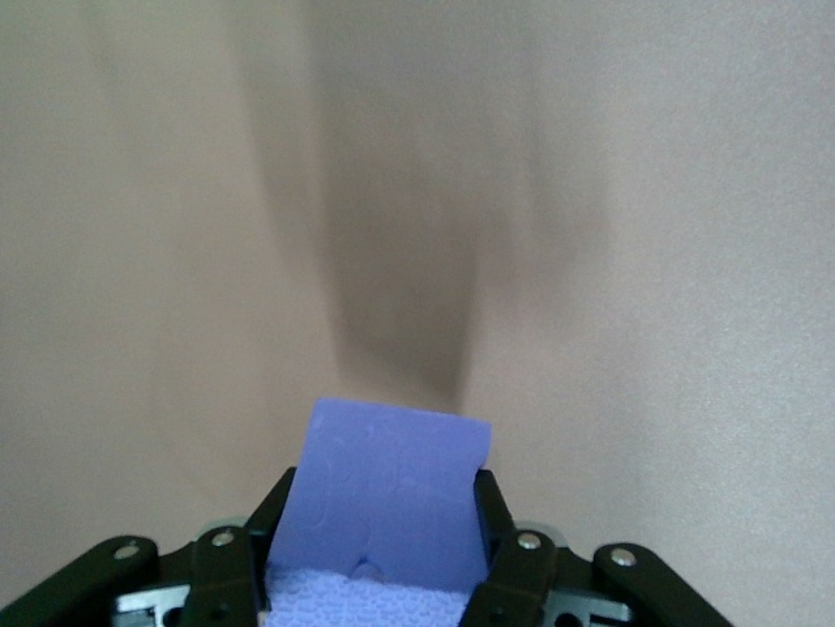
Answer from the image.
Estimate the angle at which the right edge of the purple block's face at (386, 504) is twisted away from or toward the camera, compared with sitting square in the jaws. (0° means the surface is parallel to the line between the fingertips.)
away from the camera by 10 degrees
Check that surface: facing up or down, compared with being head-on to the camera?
up
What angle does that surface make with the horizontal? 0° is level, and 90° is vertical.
77 degrees
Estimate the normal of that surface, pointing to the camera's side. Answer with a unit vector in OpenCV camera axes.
(0.15, -0.83, -0.54)
